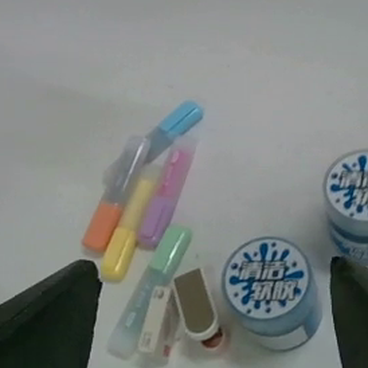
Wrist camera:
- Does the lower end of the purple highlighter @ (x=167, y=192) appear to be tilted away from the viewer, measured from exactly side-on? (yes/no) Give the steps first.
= Ends: lower (x=145, y=248); upper (x=189, y=137)
Axis, upper to lower (right, down, forward): [-0.31, 0.82, -0.48]
Result: No.
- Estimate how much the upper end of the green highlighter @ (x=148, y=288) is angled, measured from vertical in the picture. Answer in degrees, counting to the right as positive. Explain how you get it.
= Ends: upper (x=183, y=226); lower (x=112, y=354)
Result: 29
